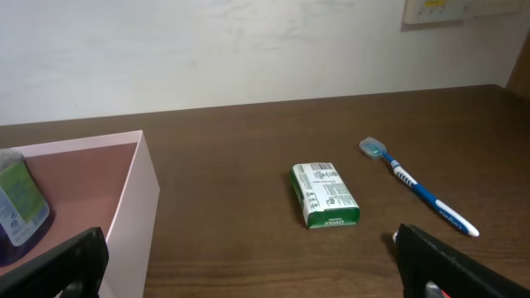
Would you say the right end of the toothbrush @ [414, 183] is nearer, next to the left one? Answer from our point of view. yep
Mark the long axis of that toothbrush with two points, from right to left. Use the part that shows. [475, 238] and [364, 139]
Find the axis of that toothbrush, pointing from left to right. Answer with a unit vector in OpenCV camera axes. (0.24, 0.50, -0.83)
